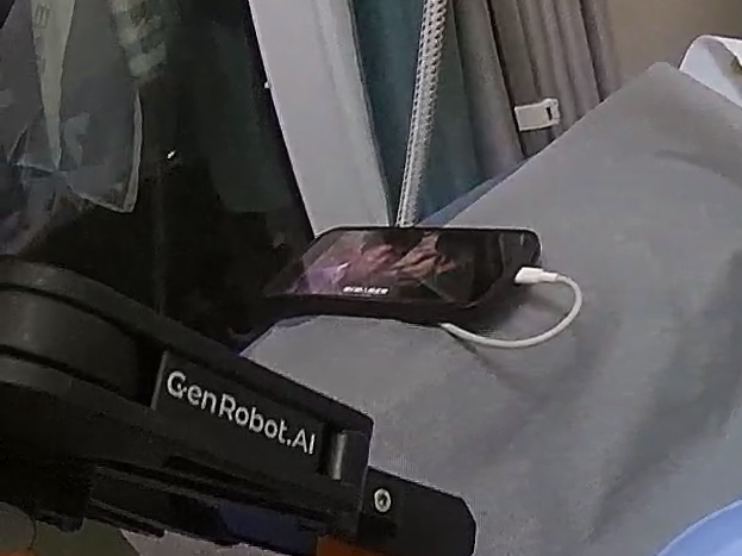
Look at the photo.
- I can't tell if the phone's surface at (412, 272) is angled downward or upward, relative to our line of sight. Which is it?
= Up.
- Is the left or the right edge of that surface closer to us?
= Right.
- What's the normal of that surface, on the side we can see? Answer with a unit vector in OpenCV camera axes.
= (-0.29, -0.85, -0.45)
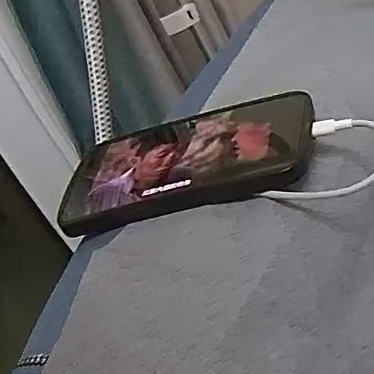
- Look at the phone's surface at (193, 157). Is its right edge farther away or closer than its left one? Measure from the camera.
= Closer.
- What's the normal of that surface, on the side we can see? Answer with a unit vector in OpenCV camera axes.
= (-0.40, -0.73, -0.55)
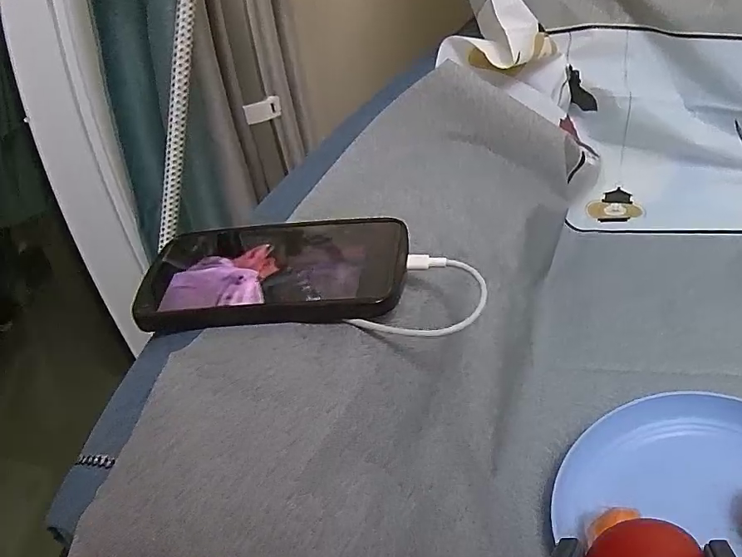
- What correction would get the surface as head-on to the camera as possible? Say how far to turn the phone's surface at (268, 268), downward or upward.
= Turn it 53° down.
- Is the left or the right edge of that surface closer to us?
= Right.
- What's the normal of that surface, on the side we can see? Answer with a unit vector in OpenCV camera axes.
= (-0.11, -0.77, -0.62)
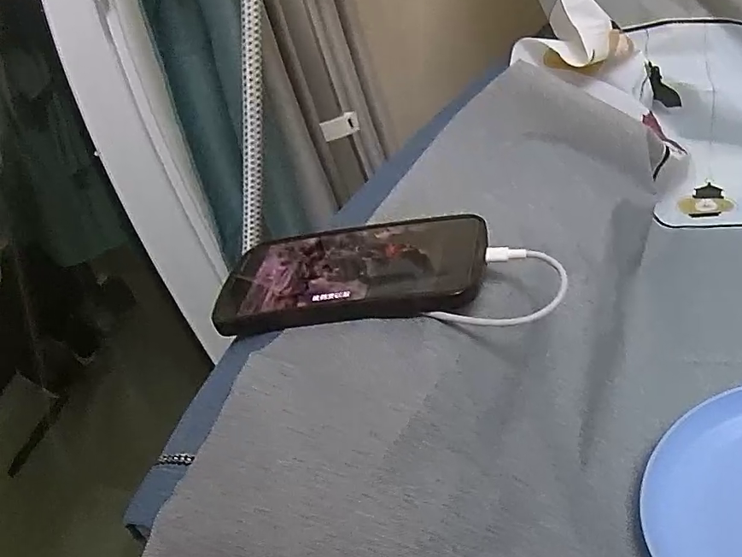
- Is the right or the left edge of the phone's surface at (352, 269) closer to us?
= Right.
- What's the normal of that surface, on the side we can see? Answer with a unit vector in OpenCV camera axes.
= (-0.25, -0.78, -0.57)
